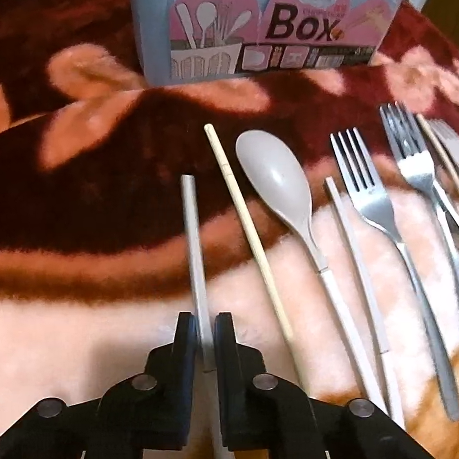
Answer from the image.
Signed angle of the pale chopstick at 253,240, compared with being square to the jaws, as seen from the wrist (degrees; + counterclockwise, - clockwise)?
21
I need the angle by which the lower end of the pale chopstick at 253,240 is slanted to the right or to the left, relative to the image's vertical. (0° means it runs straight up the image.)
To the right by 21°.
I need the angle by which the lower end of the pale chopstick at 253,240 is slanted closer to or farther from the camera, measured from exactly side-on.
Closer to the camera by 13°.
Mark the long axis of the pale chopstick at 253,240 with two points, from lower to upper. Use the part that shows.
295,357 and 207,124
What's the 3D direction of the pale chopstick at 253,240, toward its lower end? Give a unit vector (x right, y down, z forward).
[0.34, 0.91, -0.24]
